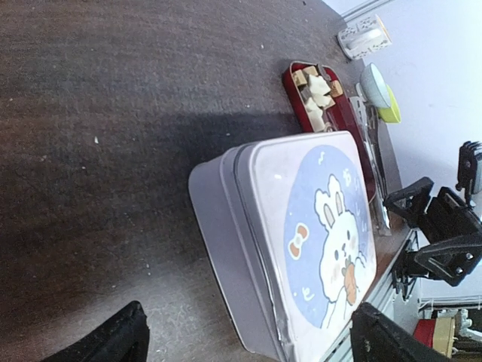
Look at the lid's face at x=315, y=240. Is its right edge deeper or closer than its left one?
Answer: Deeper.
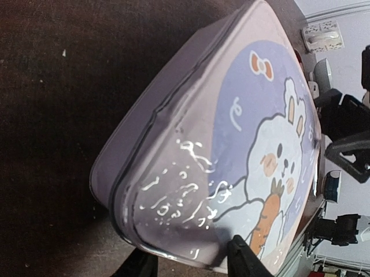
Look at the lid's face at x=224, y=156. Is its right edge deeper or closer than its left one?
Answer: Deeper.
